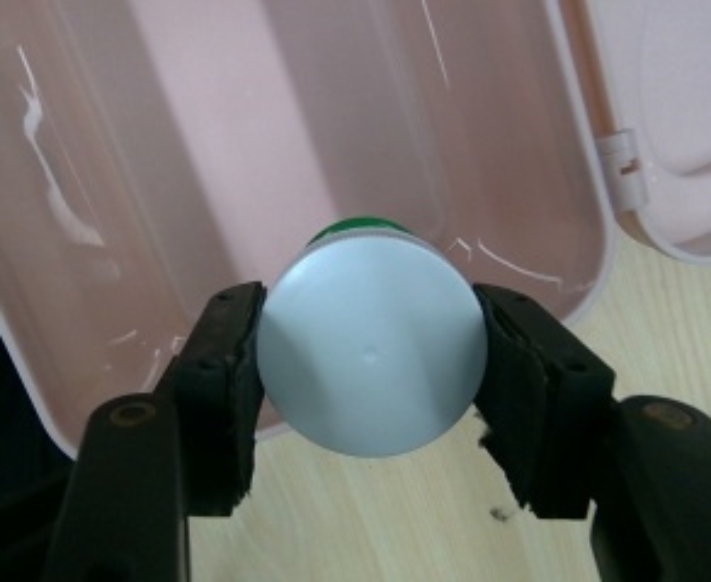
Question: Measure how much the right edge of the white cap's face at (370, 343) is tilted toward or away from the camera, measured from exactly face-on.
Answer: Away by 4 deg.

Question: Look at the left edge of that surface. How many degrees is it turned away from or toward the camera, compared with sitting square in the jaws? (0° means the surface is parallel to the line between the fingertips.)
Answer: Away by 2 deg.

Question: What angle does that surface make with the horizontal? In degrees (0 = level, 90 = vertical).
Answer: 4 deg.

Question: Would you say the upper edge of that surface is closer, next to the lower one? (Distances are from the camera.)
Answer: Yes.

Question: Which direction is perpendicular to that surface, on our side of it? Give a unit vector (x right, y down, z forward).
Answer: x=0.05, y=0.18, z=-0.98

